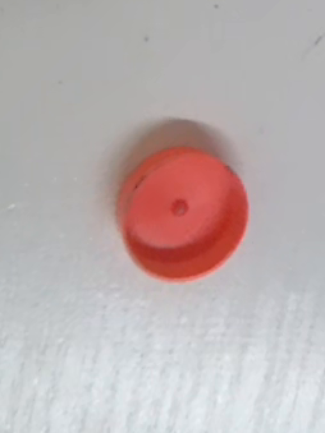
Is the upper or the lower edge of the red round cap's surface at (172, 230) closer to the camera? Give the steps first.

Normal (right, down, forward): [0.26, 0.33, -0.91]
Result: Upper

